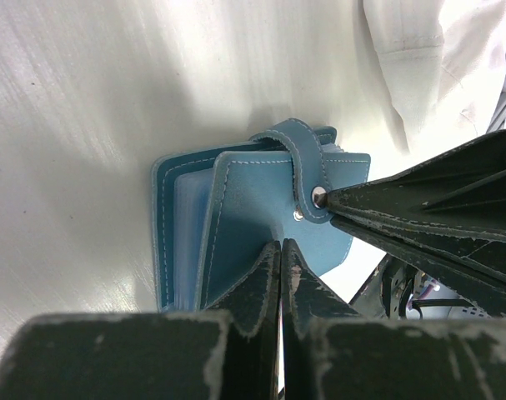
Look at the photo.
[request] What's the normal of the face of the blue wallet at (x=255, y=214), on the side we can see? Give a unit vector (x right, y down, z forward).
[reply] (0.70, 0.31, -0.64)
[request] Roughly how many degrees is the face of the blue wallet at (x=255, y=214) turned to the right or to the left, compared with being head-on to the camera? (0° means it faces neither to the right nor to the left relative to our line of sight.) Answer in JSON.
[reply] {"direction": "right", "degrees": 49}
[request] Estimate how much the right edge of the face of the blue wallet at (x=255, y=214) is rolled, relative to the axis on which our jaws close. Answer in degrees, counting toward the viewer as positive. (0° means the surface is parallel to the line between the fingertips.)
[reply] -49
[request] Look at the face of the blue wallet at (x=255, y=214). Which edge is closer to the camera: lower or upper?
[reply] Upper
